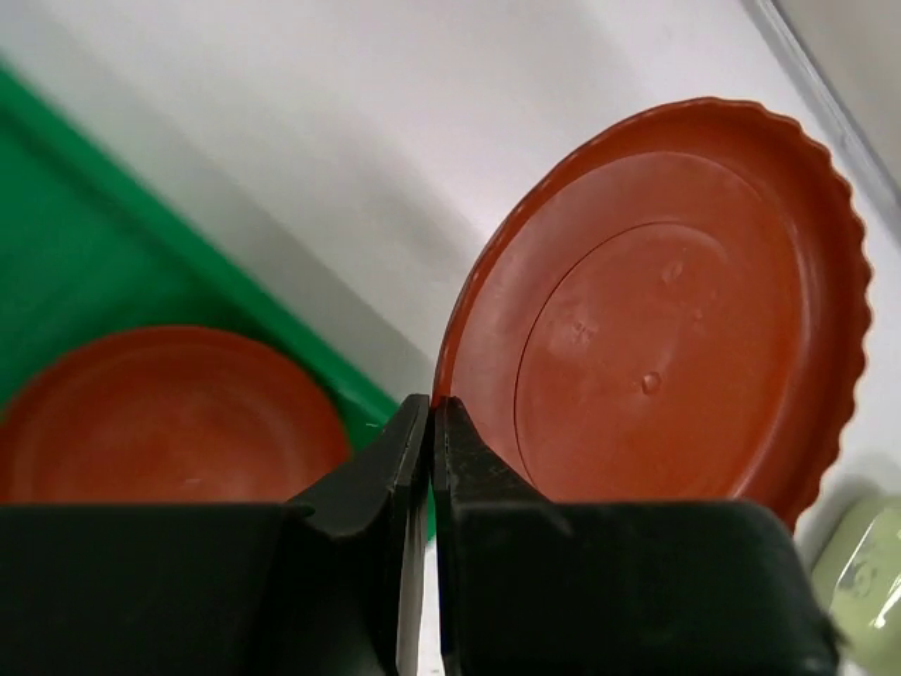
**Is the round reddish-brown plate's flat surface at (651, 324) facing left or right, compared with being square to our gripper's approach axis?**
right

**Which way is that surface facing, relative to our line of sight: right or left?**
right

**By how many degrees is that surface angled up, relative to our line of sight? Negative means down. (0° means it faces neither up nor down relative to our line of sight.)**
-14

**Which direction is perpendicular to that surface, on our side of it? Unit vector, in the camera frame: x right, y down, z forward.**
(0.39, 0.20, -0.90)

